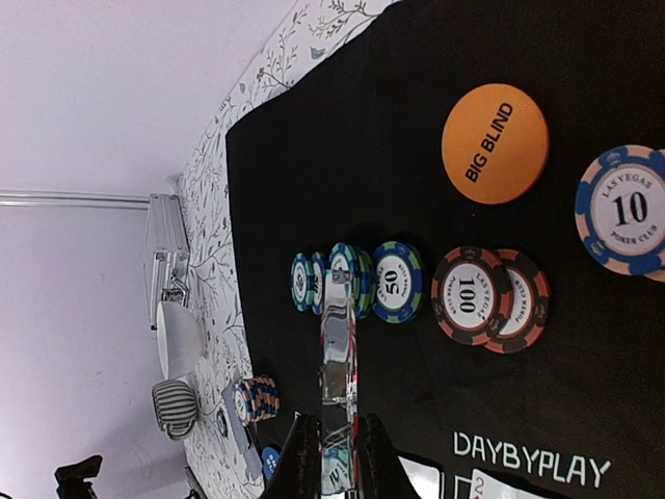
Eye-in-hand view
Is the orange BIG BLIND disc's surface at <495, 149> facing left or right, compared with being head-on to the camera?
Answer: Left
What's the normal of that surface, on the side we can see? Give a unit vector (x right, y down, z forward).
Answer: x=-0.82, y=0.02, z=-0.57
